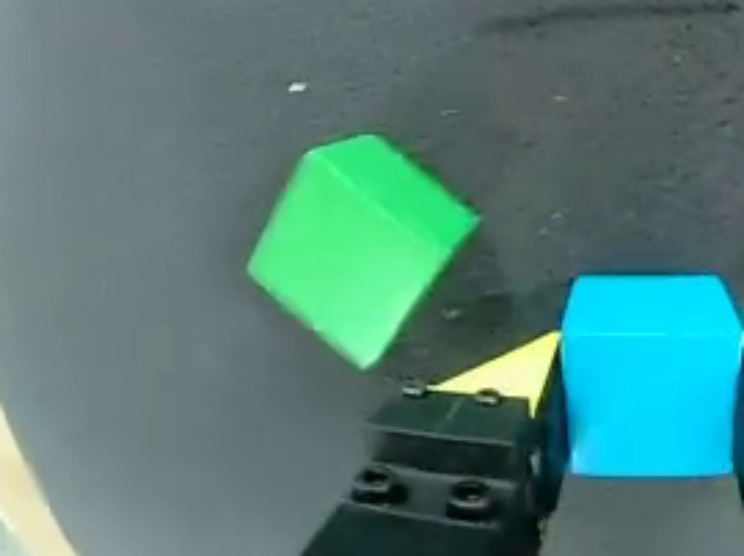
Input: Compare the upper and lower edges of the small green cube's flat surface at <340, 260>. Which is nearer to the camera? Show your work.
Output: Normal (right, down, forward): (-0.35, 0.30, -0.89)
Result: The upper edge
